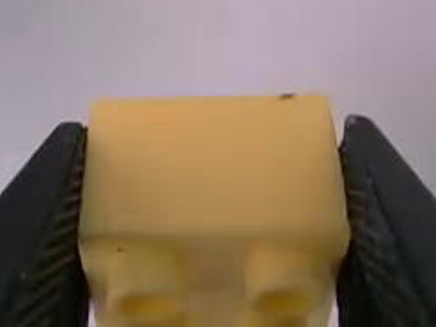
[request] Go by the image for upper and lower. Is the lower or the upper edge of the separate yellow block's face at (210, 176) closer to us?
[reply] the lower edge
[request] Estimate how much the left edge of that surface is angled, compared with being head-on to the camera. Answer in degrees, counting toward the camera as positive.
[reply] -2
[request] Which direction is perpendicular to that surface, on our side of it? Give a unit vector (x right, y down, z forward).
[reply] [-0.03, -0.48, -0.88]
